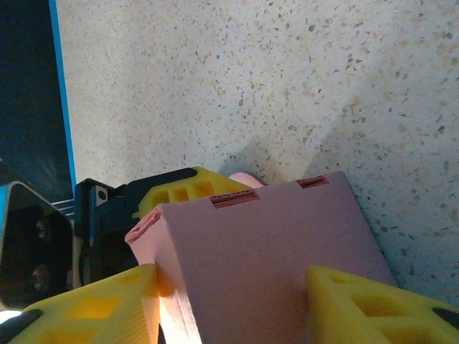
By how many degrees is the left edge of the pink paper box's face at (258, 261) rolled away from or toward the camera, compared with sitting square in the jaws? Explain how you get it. Normal (right, down, forward): [0.50, -0.44, -0.75]
Line between the fingertips: [1.00, -0.01, -0.01]
Result: toward by 31°
